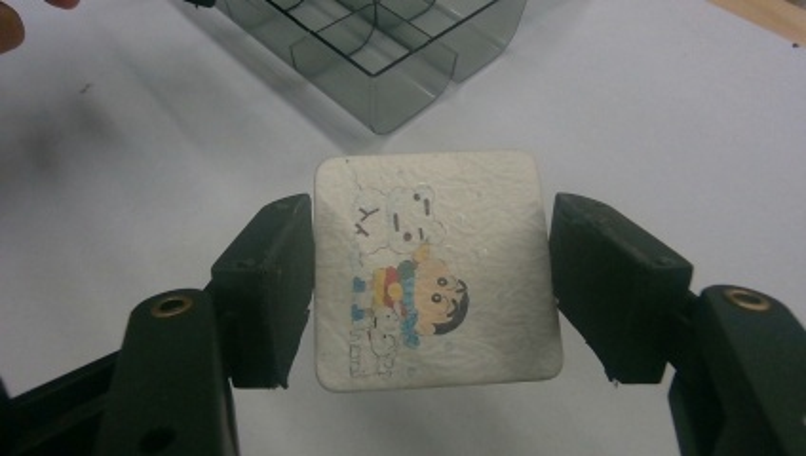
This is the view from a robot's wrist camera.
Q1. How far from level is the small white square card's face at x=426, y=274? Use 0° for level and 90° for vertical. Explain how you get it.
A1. Normal (right, down, forward): (0.01, -0.23, -0.97)
Up: (0.06, -0.50, -0.86)
Result: 17 degrees

